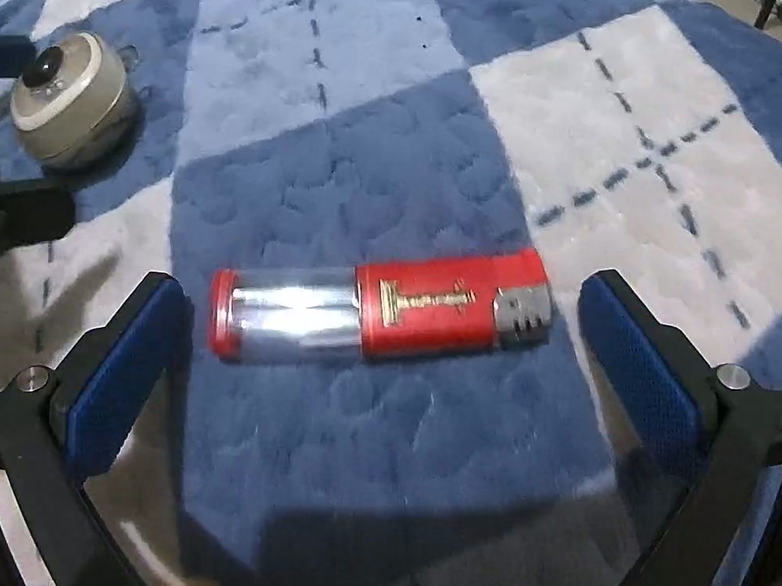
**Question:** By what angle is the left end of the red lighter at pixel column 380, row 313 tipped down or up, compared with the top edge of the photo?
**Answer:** down by 6 degrees

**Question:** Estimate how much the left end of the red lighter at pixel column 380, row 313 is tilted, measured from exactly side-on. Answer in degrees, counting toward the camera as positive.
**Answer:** -4

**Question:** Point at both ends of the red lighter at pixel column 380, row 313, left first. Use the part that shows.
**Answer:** column 206, row 324 and column 551, row 287

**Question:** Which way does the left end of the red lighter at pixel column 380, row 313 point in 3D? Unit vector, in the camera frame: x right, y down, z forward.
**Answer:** (-0.99, 0.12, 0.03)

